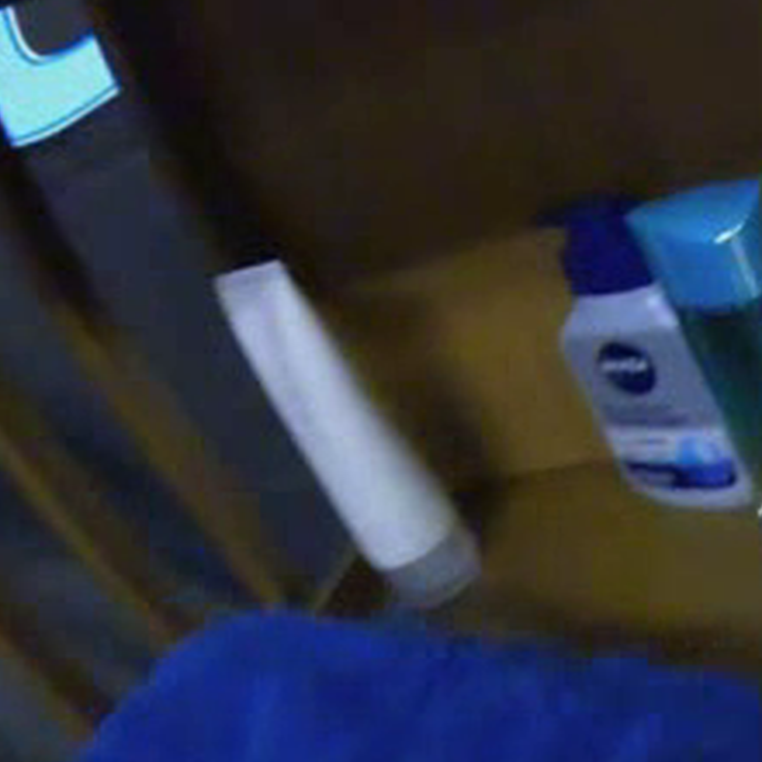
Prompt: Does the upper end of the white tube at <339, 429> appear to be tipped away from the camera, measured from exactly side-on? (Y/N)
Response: N

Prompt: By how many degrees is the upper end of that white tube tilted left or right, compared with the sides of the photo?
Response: Left by 33°

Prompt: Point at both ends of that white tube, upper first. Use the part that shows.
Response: <237, 264> and <453, 595>

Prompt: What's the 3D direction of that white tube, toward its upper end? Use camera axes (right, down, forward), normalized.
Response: (-0.47, -0.82, -0.33)

